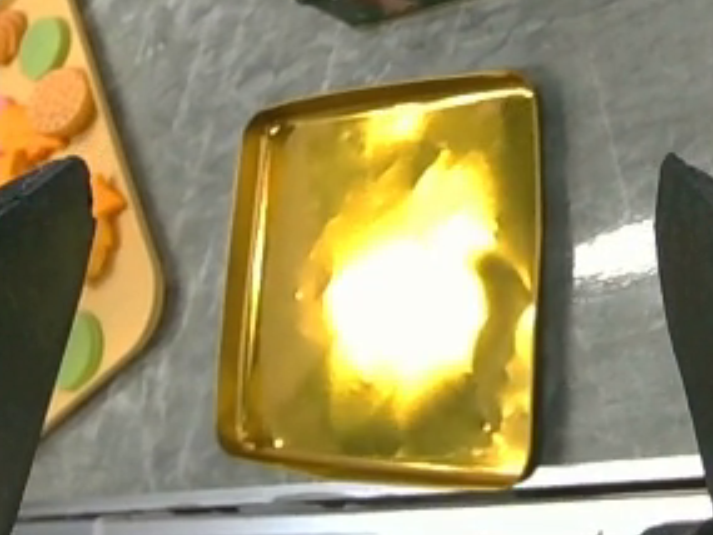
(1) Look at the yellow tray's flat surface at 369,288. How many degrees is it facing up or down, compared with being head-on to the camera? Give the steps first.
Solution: Normal (right, down, forward): (-0.60, -0.12, -0.79)
Result: up by 7 degrees
